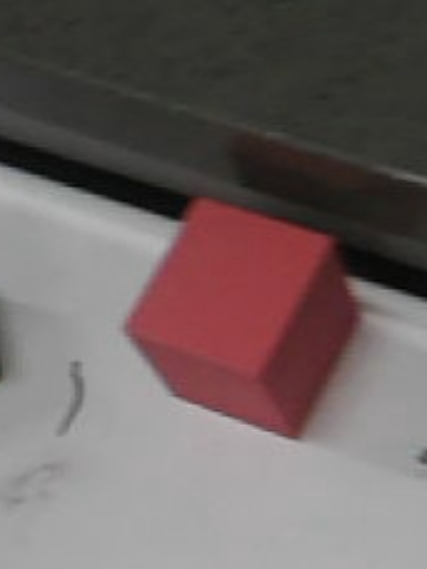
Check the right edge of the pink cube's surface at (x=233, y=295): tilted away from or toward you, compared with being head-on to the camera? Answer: Toward me
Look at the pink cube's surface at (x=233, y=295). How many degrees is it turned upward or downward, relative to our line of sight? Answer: 29 degrees upward
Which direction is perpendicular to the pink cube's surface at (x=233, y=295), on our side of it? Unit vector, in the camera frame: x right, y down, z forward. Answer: (-0.28, -0.47, -0.84)
